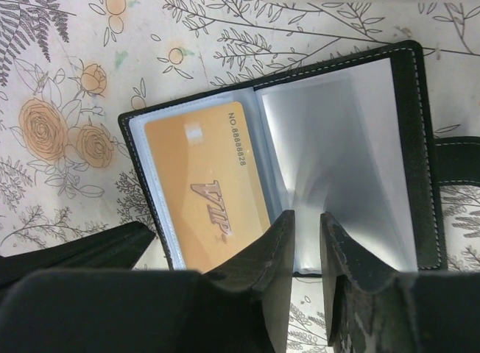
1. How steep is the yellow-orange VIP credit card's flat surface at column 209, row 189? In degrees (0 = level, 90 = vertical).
2 degrees
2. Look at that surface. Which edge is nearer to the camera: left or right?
the right edge
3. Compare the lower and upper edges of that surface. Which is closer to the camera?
the upper edge
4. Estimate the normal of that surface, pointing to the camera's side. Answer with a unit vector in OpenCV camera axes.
x=-0.44, y=0.24, z=-0.87
